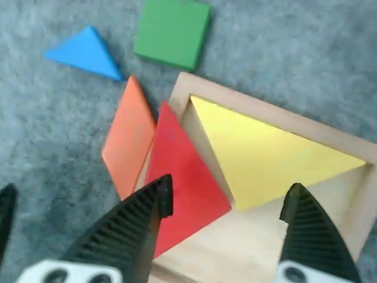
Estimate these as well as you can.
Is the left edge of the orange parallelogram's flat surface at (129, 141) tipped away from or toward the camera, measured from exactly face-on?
away from the camera
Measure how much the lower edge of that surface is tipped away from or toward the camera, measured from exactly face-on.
3° away from the camera
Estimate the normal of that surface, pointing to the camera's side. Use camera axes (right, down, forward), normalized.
(-0.17, 0.05, -0.98)
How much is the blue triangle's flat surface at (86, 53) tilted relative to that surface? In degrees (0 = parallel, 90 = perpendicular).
3°
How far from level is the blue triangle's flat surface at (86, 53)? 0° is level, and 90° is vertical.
2°
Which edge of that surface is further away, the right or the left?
the left edge
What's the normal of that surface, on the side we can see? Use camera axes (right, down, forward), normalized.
(-0.12, 0.07, -0.99)
